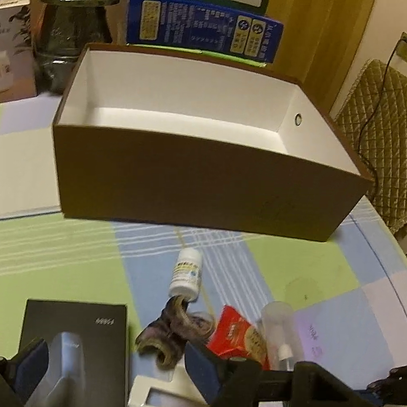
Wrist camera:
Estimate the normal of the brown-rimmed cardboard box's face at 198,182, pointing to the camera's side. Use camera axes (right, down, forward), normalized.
x=0.11, y=0.74, z=-0.67

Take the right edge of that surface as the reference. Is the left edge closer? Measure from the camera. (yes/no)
yes

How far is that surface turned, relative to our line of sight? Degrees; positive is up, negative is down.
-44

